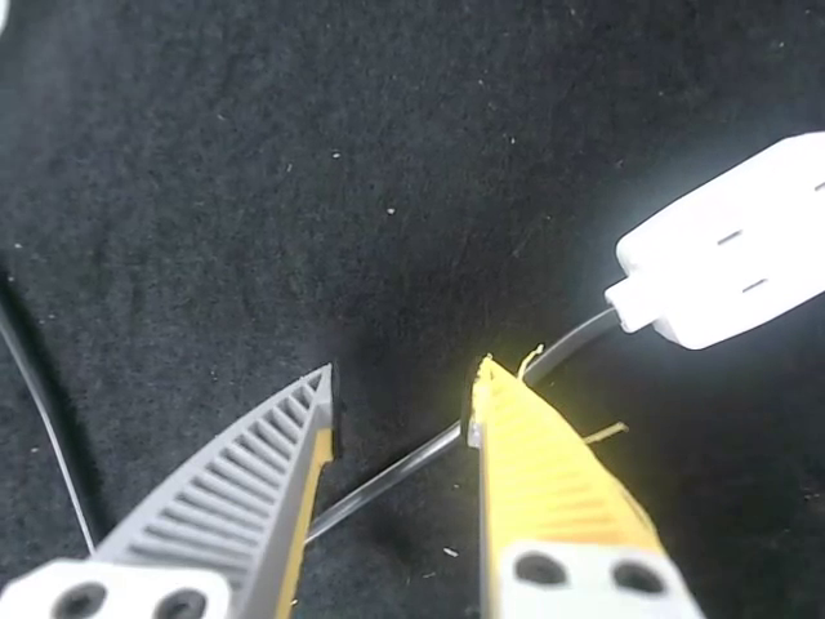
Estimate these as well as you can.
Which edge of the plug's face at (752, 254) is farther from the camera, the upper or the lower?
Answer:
lower
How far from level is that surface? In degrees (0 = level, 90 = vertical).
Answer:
8 degrees
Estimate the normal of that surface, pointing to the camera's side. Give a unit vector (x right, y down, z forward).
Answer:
(0.01, 0.22, -0.98)
